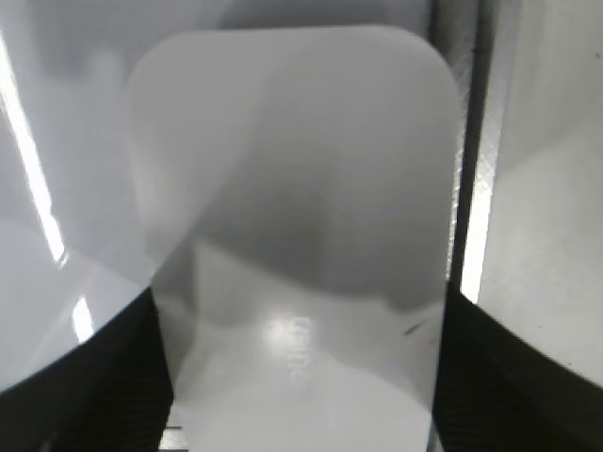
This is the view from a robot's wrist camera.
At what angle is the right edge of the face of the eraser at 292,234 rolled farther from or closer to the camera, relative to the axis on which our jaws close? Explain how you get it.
Normal (right, down, forward): [-0.04, 0.39, -0.92]
Line between the fingertips: [1.00, -0.01, 0.02]
Result: closer by 4 degrees
